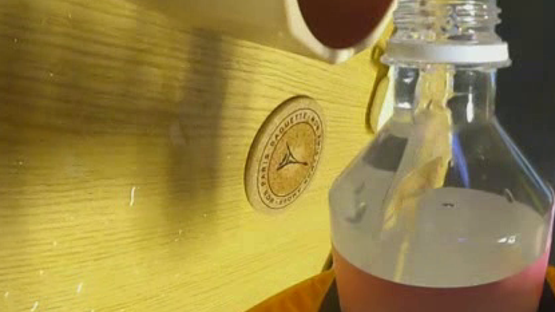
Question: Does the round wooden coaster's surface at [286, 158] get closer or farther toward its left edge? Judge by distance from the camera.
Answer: Closer

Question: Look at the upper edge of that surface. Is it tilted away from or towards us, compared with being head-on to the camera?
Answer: Towards us

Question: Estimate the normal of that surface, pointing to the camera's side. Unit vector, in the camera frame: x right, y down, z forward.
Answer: x=0.77, y=0.29, z=-0.57

